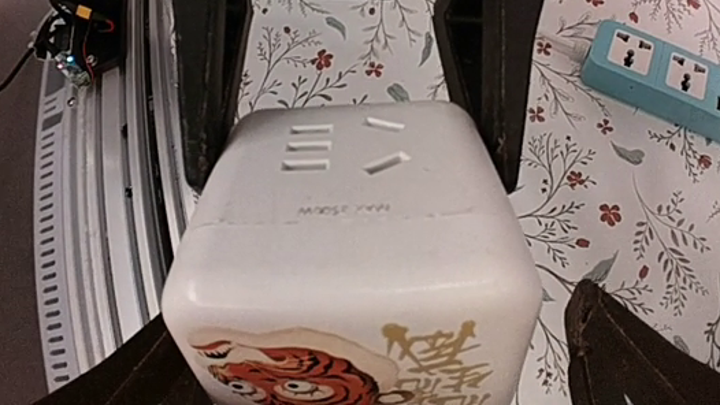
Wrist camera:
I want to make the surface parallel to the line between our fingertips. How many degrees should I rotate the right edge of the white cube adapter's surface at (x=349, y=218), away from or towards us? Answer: 0 degrees
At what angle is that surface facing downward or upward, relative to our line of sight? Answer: up by 47 degrees
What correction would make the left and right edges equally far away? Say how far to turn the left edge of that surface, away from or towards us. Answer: turn it towards us by 5 degrees
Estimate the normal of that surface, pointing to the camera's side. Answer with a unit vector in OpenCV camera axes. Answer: [-0.05, -0.76, -0.65]
